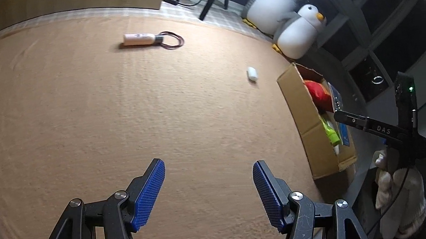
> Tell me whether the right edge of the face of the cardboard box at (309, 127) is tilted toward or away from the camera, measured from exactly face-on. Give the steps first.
Normal (right, down, forward): [-0.91, 0.02, -0.41]
Result: toward the camera
